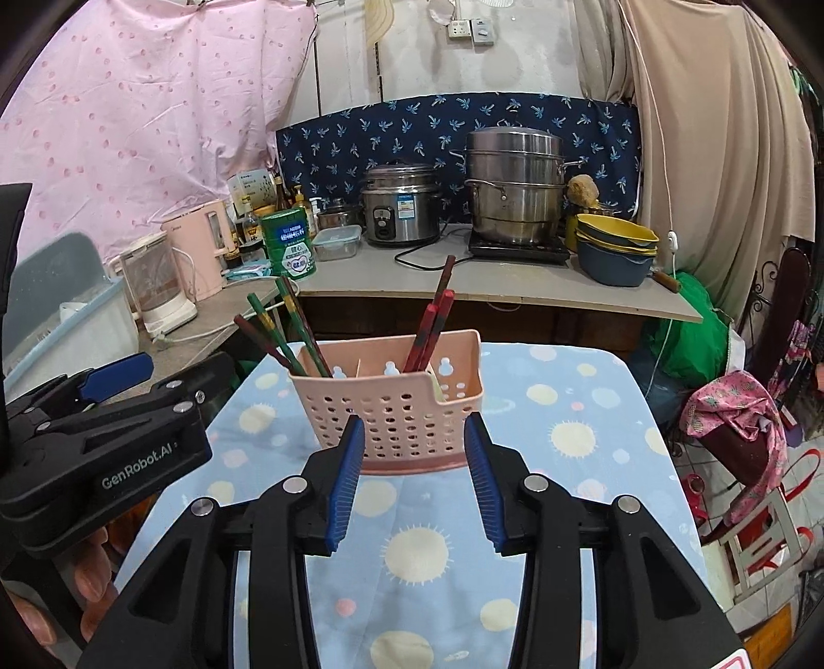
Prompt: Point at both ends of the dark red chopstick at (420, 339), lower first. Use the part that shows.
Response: (407, 373) and (434, 304)

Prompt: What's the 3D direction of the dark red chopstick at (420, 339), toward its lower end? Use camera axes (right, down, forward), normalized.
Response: [-0.22, 0.64, 0.74]

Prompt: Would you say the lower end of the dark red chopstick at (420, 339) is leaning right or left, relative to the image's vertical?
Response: Left.

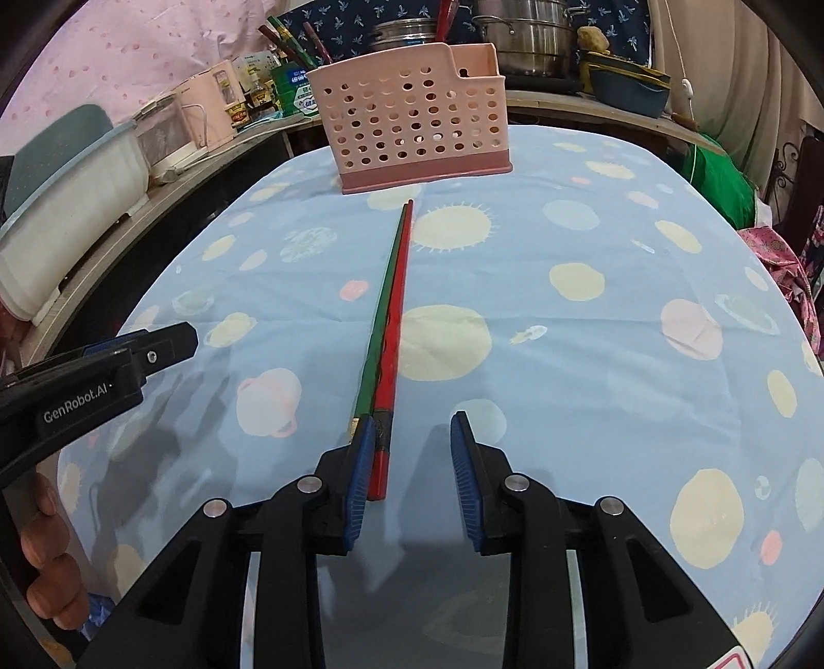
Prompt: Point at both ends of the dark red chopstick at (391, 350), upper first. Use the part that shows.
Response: (410, 200) and (375, 501)

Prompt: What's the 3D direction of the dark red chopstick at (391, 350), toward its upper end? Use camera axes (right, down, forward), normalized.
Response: [0.05, -0.76, 0.65]

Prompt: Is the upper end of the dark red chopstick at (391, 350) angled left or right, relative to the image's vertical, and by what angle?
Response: 7° right.

